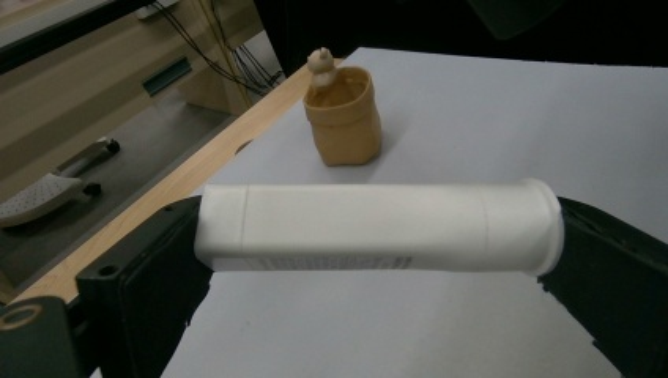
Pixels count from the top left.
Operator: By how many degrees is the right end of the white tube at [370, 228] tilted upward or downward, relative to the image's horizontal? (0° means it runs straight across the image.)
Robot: 0°
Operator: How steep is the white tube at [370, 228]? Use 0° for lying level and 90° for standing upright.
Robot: 15°
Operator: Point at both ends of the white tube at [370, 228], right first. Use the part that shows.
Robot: [563, 228] and [196, 227]
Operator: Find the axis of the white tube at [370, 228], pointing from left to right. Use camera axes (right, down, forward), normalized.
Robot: (1.00, 0.01, 0.01)
